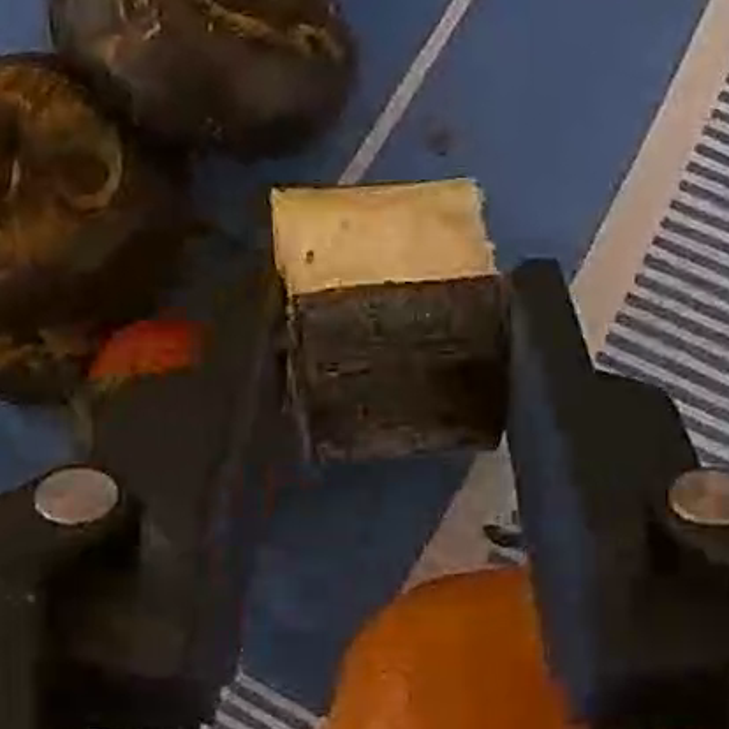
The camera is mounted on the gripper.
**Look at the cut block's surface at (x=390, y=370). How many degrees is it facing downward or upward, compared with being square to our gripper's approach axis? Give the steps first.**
Normal (right, down, forward): x=0.05, y=0.58, z=-0.81
Fingers: x=0.02, y=-0.56, z=0.83
Result: Downward by 2 deg

